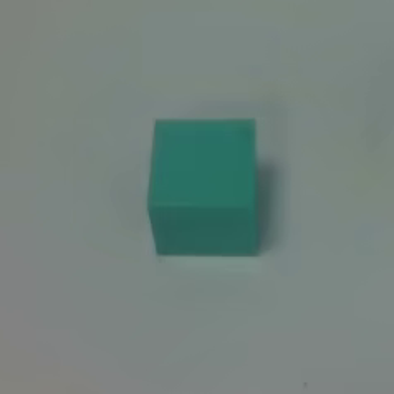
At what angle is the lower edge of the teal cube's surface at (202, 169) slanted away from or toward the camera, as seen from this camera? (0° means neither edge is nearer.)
Toward by 33 degrees
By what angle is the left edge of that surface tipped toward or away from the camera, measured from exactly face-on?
Away by 3 degrees
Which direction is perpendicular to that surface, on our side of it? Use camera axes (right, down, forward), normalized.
[-0.04, -0.52, -0.86]
